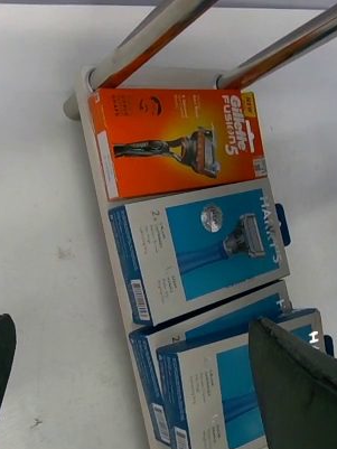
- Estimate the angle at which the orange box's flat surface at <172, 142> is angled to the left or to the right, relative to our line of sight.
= 37° to the right
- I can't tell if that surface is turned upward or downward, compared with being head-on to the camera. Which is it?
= upward
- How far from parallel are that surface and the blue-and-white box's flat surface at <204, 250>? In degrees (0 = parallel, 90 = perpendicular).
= 2°
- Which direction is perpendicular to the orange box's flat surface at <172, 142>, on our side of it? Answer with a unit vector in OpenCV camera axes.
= x=0.57, y=-0.12, z=-0.81
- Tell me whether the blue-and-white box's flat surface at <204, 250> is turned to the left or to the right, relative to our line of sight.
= to the right
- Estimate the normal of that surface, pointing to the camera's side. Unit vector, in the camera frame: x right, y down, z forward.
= x=0.56, y=-0.15, z=-0.81
